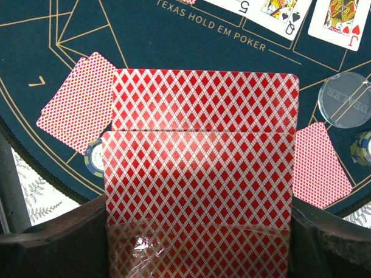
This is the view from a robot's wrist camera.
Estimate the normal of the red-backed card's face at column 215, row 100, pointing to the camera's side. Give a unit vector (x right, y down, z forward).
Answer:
x=-0.07, y=-0.10, z=-0.99
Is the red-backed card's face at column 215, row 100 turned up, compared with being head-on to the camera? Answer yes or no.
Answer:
yes
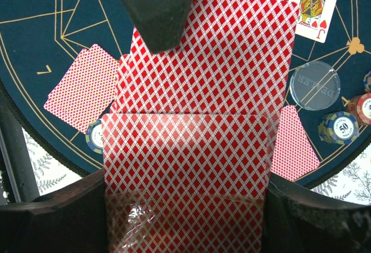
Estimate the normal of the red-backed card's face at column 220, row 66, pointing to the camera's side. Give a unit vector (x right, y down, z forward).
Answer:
x=-0.07, y=0.05, z=-1.00
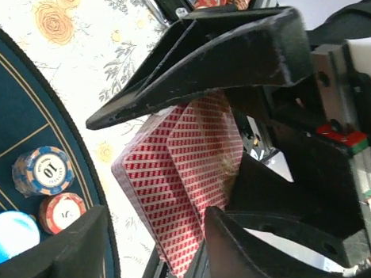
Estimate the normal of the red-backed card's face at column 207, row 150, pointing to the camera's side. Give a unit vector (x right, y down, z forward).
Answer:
x=0.88, y=-0.12, z=-0.46
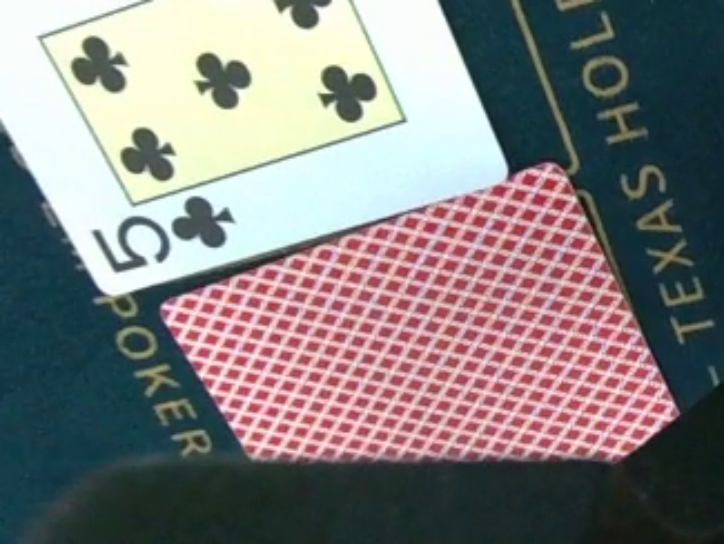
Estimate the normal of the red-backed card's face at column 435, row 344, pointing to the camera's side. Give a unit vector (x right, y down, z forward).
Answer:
x=-0.49, y=0.38, z=-0.79
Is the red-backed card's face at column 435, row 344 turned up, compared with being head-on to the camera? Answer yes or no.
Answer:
no
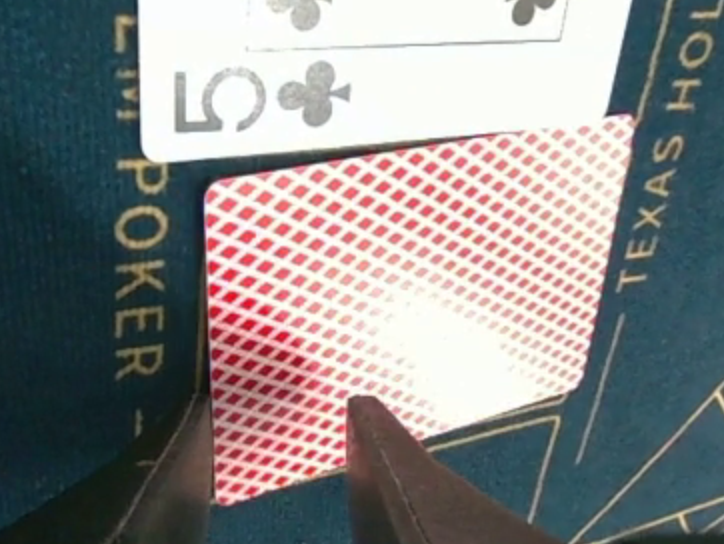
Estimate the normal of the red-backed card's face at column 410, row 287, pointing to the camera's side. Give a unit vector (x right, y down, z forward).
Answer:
x=0.50, y=0.42, z=-0.76
